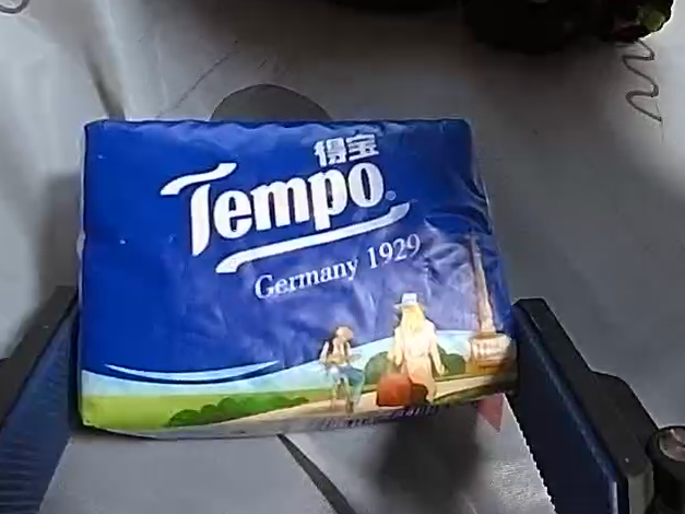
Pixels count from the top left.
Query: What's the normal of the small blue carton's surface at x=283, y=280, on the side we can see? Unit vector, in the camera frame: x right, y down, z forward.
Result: x=0.22, y=-0.26, z=-0.94
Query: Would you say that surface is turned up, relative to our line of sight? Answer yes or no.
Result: yes
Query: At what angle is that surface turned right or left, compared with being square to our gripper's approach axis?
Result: 11 degrees right
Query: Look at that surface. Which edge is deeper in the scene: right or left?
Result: right
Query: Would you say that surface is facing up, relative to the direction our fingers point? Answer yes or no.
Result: yes
